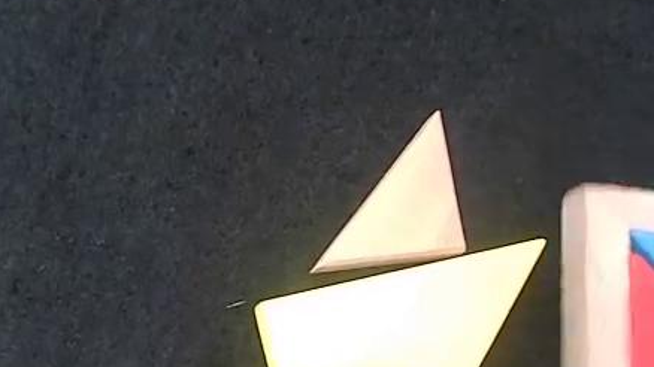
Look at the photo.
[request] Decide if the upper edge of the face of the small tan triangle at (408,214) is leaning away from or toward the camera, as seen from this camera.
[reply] Away.
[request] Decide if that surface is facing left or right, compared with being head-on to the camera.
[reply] Right.
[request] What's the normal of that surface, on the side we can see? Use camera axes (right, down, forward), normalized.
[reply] (0.28, -0.32, -0.91)
